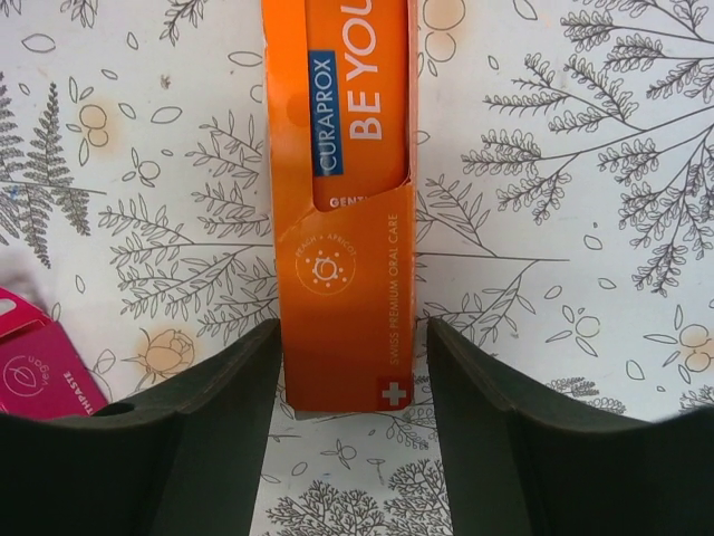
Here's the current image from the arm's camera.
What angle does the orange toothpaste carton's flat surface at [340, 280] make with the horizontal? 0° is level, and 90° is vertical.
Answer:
3°
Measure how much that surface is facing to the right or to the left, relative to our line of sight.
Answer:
left by 2°
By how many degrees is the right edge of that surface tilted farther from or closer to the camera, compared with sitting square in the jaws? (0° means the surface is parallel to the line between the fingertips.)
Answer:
farther by 1°
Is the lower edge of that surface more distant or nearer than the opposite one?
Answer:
more distant
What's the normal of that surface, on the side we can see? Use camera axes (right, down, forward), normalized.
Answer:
[0.00, 0.23, -0.97]
